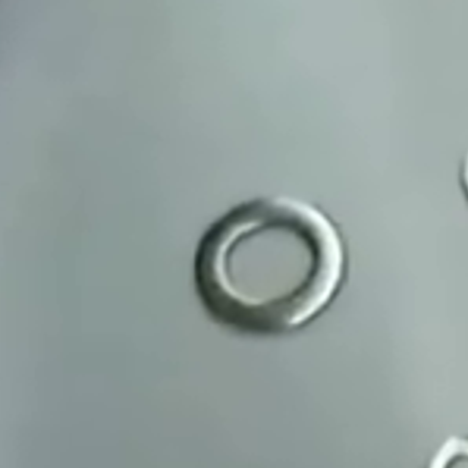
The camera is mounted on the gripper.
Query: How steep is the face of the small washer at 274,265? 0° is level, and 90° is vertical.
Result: 0°
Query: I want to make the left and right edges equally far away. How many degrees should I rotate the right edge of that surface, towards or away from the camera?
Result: turn it away from the camera by 9°
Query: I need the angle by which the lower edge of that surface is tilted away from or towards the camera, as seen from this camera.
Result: towards the camera by 31°
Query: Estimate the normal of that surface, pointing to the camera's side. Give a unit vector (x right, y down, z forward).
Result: x=-0.19, y=-0.55, z=-0.82
